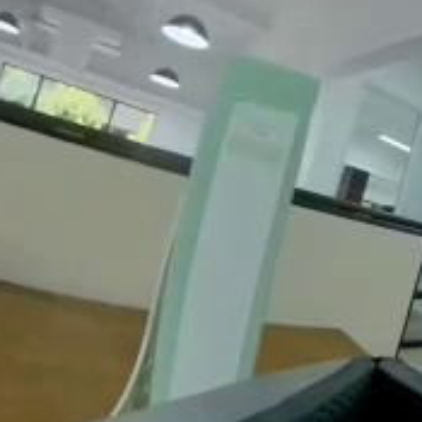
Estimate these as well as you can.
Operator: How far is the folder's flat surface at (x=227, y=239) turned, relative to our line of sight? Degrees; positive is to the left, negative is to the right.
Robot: 7
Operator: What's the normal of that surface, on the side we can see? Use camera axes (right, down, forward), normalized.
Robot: x=-0.17, y=0.00, z=-0.99
